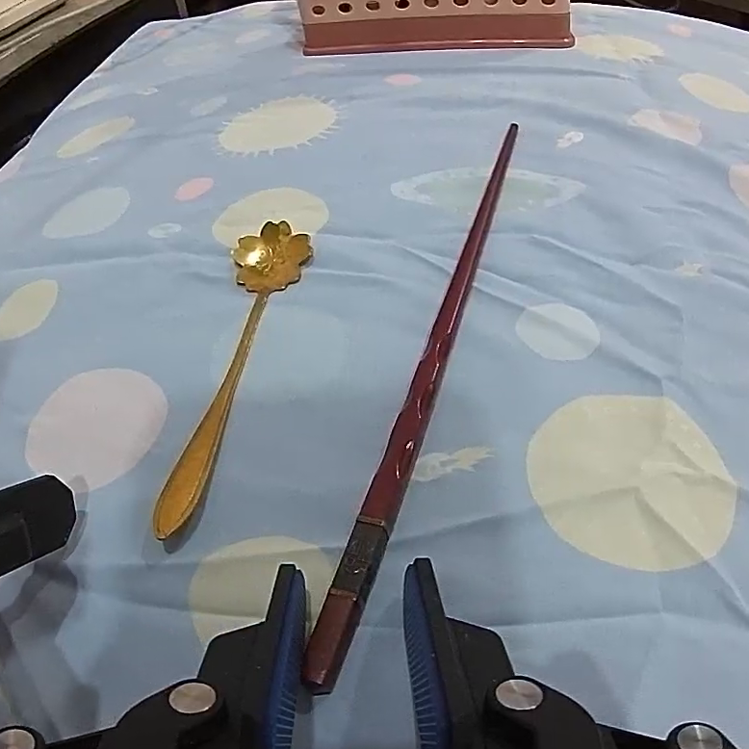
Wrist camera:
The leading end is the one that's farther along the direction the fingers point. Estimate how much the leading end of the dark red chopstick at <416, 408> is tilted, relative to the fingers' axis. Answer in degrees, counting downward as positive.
-42
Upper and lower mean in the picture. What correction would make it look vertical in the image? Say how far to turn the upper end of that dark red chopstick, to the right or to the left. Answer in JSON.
{"turn": "left", "degrees": 20}
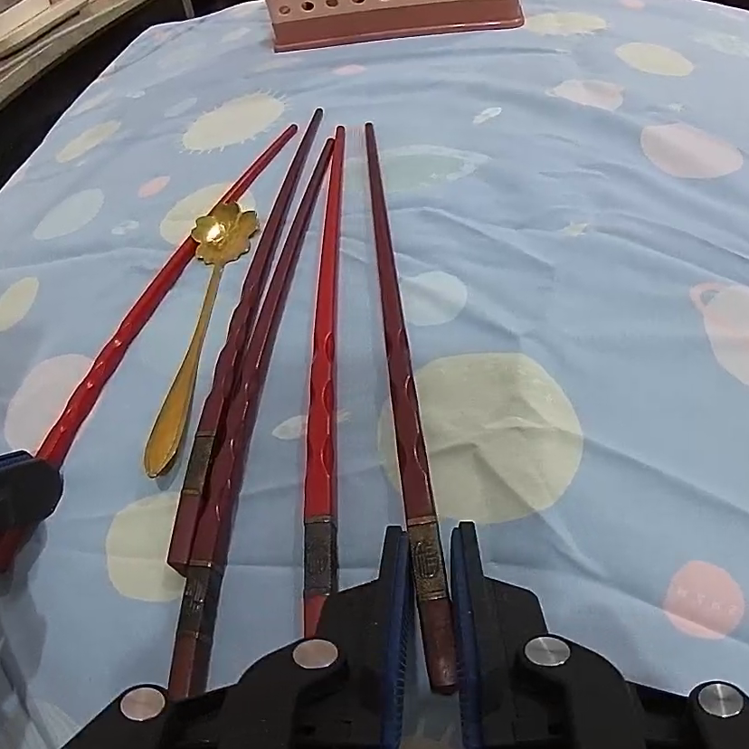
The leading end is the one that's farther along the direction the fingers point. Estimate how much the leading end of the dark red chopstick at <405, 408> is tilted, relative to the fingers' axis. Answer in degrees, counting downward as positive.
-39
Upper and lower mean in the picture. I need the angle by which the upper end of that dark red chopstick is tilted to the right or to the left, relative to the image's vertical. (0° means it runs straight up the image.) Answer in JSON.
{"direction": "left", "degrees": 8}
